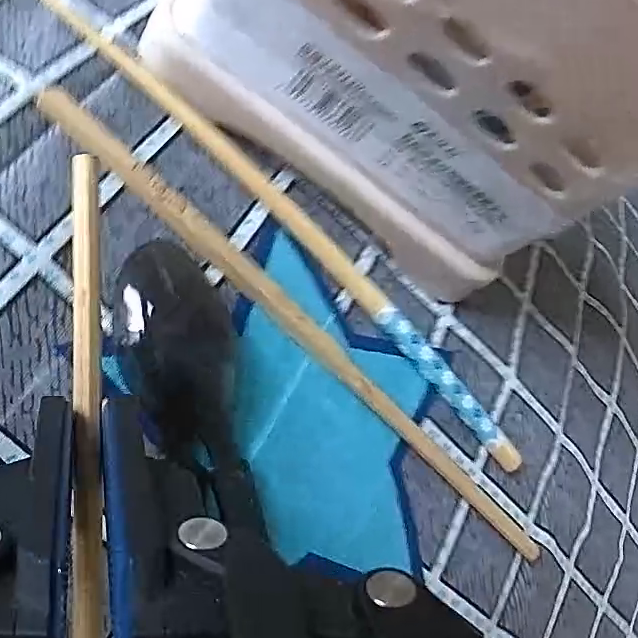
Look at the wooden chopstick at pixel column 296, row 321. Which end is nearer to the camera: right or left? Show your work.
Ends: left column 38, row 94; right column 532, row 561
Axis, right to left (right, down, forward): (-0.71, -0.66, -0.24)
Result: left
